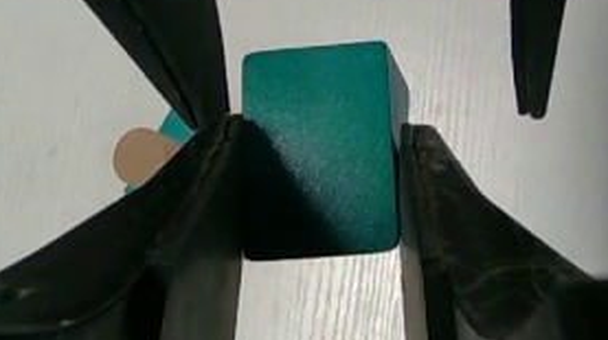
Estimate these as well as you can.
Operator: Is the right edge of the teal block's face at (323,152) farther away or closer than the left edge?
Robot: closer
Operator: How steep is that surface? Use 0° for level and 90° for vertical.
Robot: 8 degrees
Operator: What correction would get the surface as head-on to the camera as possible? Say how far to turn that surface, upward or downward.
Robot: turn it downward by 14 degrees
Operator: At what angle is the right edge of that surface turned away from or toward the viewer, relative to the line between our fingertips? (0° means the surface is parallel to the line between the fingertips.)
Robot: toward the viewer by 7 degrees
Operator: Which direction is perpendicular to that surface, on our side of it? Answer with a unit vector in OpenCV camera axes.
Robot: [-0.20, -0.22, -0.96]
